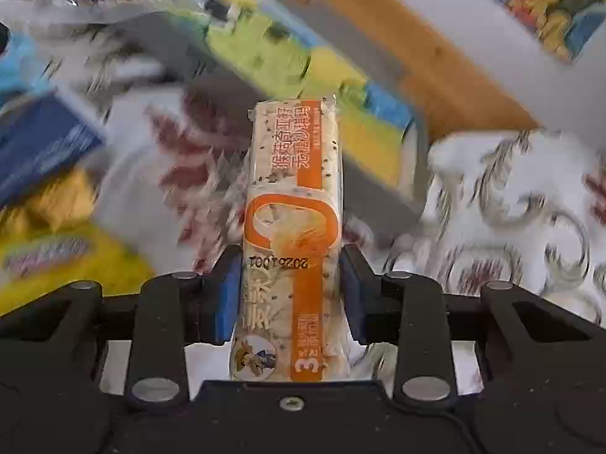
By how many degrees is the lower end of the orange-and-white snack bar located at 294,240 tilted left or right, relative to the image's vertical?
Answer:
2° left
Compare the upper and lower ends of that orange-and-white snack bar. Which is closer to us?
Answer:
the lower end
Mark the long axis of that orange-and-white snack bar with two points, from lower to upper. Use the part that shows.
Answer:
289,382 and 299,96
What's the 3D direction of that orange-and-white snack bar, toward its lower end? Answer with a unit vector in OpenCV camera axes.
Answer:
(-0.02, 0.86, -0.50)
